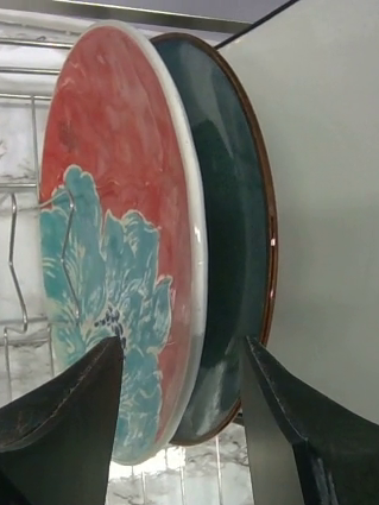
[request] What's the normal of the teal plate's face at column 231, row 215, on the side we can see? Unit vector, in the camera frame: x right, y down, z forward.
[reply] (-0.81, 0.02, -0.58)
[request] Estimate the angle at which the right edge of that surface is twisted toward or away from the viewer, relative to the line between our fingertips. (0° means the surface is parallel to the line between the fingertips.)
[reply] toward the viewer by 53°
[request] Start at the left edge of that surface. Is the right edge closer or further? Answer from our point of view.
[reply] closer
